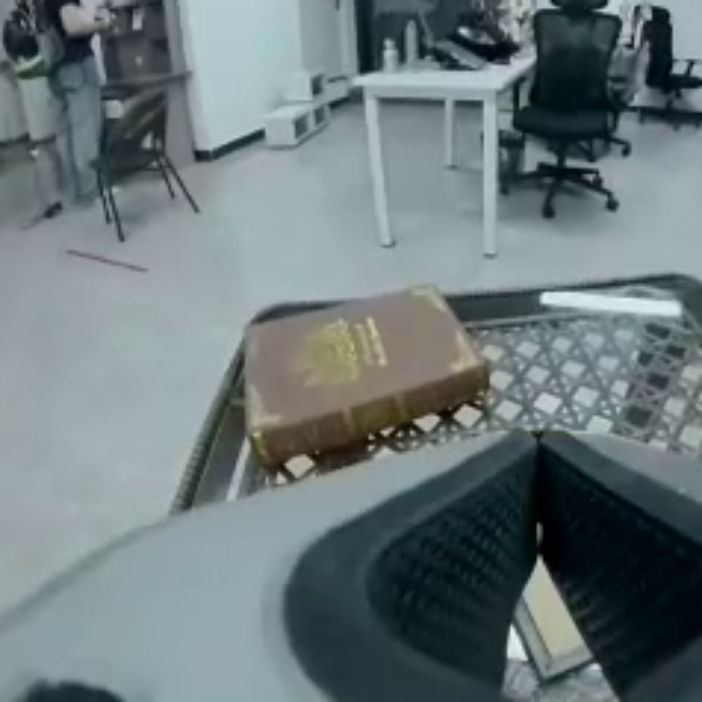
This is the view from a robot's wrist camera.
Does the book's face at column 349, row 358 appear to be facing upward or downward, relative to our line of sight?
Up
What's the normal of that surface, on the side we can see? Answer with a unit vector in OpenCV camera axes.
x=-0.16, y=-0.72, z=-0.67
